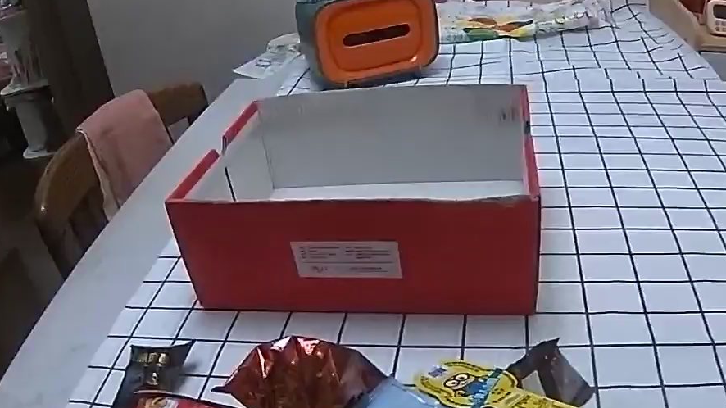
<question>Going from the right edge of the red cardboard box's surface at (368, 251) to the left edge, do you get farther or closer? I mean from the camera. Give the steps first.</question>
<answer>Normal (right, down, forward): x=-0.19, y=0.58, z=-0.79
Result: Farther</answer>
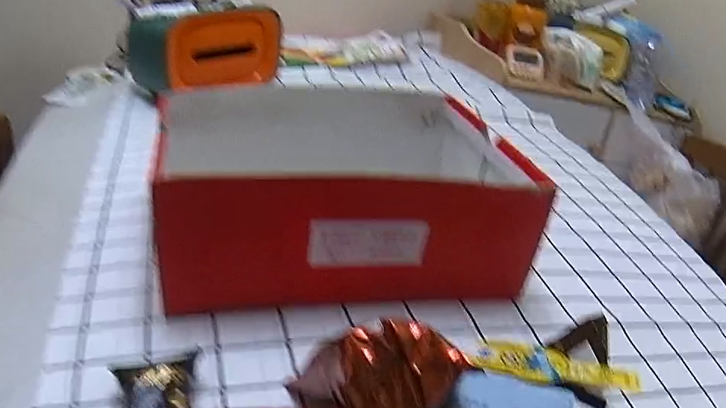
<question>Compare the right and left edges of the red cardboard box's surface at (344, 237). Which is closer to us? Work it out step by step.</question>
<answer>Normal (right, down, forward): x=0.23, y=0.52, z=-0.82
Result: Left</answer>
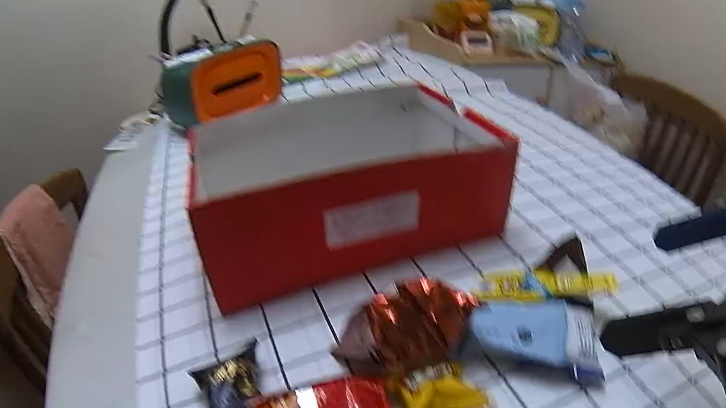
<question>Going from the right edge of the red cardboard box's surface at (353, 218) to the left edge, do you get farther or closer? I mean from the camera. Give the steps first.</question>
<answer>Normal (right, down, forward): x=0.32, y=0.51, z=-0.80
Result: Closer</answer>
